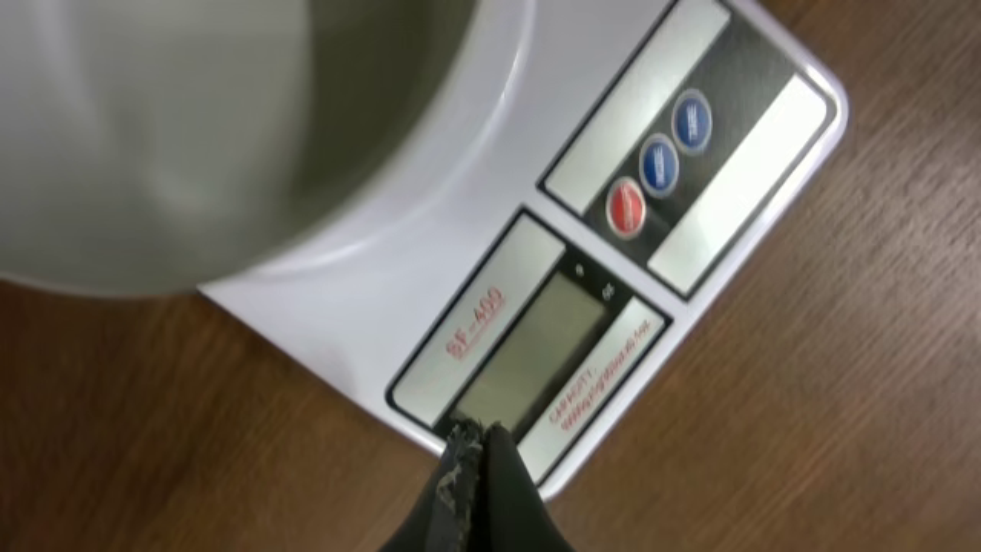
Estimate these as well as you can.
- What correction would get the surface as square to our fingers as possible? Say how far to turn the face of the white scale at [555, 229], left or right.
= turn it left by 4 degrees
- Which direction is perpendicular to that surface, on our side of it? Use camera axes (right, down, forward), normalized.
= (0.06, 0.18, -0.98)
